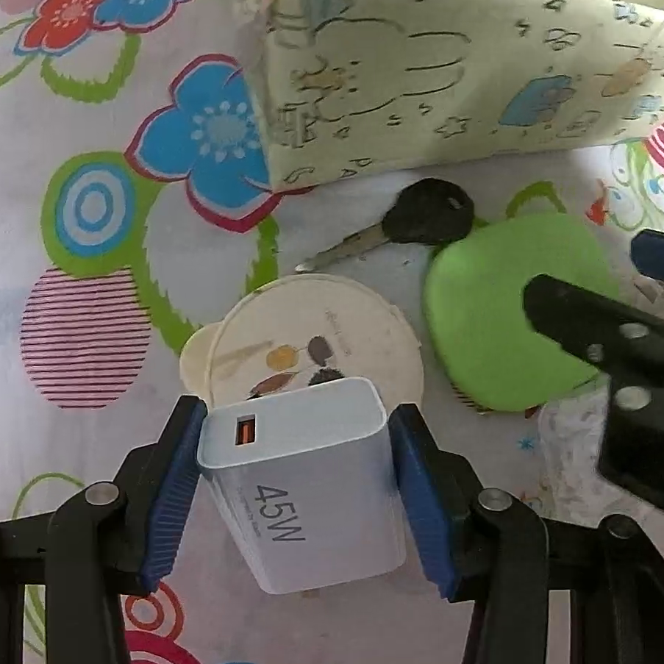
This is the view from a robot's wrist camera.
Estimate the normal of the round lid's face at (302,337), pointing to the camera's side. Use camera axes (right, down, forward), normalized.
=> x=0.12, y=-0.20, z=-0.97
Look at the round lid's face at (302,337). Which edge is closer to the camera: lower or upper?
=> Lower.
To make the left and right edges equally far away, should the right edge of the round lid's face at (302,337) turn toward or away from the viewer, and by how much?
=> Turn it 3° toward the viewer.
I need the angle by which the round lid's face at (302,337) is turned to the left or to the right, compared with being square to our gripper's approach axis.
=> 2° right.
